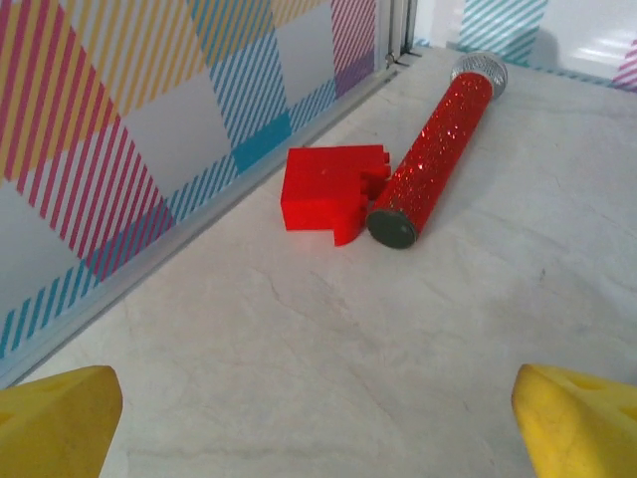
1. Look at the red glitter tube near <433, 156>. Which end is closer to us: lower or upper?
Lower
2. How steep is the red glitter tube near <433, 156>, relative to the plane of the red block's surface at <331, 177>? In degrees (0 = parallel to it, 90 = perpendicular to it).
1°
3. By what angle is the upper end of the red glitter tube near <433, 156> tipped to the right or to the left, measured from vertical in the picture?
Right by 29°
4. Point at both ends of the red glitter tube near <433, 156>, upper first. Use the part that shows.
<489, 54> and <384, 244>
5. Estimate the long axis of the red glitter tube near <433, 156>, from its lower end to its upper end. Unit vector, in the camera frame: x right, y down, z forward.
[0.49, -0.72, 0.49]
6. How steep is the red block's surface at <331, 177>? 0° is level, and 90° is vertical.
2°
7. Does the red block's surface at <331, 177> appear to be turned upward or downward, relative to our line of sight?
Up
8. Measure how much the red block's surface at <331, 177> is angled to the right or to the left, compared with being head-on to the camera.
Left by 4°
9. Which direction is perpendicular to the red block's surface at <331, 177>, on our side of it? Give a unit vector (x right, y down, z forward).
[-0.07, -0.61, -0.79]
